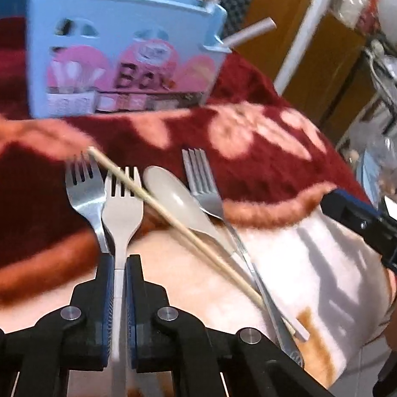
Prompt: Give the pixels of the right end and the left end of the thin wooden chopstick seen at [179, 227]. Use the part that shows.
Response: [268, 307] and [88, 147]

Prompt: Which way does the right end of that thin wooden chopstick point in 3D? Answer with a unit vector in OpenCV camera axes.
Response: x=0.75, y=0.65, z=0.04

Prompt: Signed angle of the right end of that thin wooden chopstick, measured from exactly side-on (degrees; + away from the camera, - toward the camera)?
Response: 4

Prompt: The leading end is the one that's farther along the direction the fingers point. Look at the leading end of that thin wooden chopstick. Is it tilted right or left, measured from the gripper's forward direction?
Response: Left.

